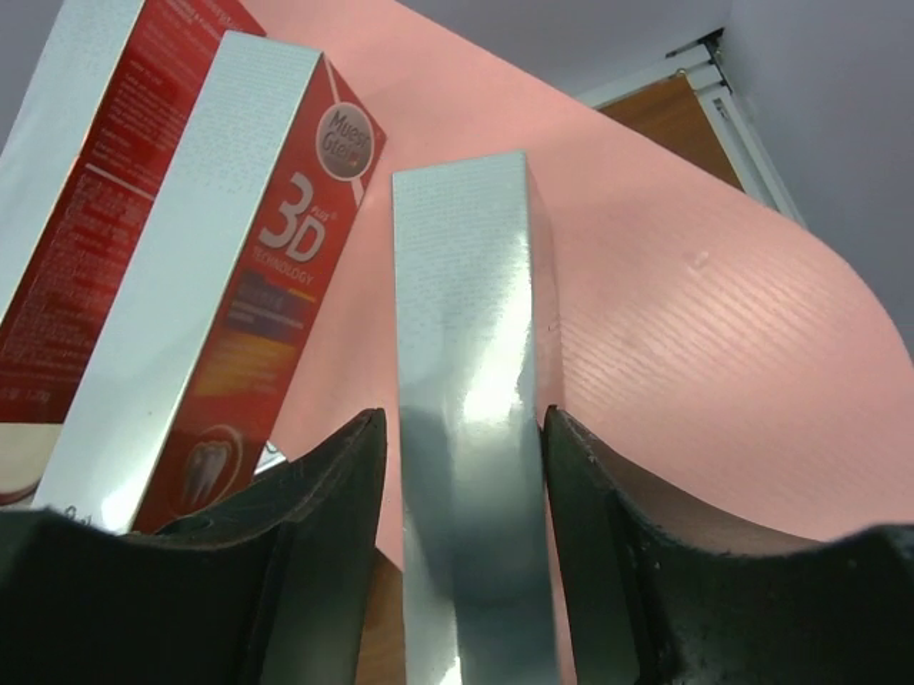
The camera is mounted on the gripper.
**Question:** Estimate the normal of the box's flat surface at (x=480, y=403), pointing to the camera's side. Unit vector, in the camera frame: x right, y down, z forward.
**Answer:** (-0.24, -0.16, -0.96)

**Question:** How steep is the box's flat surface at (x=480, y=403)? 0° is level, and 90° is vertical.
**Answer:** 1 degree.

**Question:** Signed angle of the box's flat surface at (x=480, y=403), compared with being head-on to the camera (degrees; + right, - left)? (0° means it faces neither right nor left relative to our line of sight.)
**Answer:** -12

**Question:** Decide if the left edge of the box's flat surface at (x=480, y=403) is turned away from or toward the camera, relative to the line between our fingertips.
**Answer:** Away.

